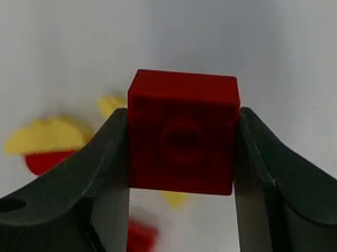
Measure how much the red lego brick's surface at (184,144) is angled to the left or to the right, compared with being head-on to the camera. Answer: To the left by 1°
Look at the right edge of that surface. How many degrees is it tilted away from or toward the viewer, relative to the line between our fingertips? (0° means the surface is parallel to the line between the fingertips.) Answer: Toward the viewer by 1°
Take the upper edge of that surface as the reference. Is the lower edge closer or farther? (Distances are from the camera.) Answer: Farther
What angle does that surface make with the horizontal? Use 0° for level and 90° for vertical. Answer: 32°
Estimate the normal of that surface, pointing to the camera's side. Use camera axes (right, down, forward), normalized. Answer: (-0.05, 0.52, -0.85)
